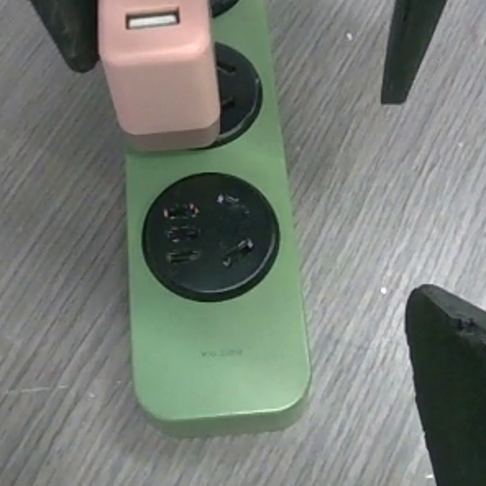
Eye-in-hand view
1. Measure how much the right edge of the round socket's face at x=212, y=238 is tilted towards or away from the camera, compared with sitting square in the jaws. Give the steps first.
Normal (right, down, forward): x=0.00, y=-0.36, z=-0.93
Line between the fingertips: x=1.00, y=0.00, z=0.06
Result: 3 deg towards
